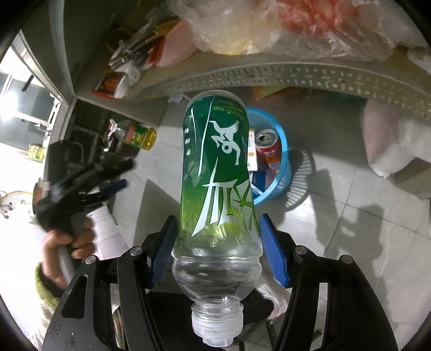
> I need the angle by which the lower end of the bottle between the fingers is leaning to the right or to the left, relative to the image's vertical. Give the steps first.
Ends: lower (220, 347); upper (214, 90)
Result: right by 1 degree
